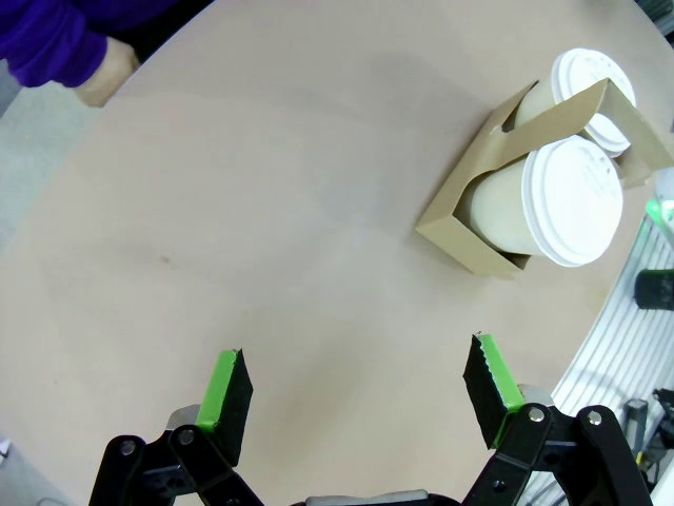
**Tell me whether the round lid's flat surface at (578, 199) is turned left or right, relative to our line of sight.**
Right.

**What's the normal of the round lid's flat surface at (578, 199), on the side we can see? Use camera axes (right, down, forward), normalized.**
(0.08, -0.03, -1.00)

